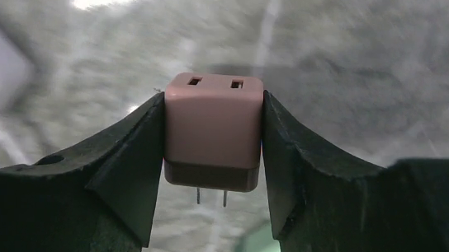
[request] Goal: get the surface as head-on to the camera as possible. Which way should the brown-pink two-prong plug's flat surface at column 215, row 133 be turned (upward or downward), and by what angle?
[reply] Turn it 23° upward
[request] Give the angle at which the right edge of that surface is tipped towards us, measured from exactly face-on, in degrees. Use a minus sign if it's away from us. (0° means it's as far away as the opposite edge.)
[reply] 7
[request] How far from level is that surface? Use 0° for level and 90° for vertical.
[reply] 7°
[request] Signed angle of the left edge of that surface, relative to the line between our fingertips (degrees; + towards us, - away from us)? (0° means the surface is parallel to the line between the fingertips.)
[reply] -4
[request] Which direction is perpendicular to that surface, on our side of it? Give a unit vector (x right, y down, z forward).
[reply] x=-0.09, y=0.37, z=-0.93
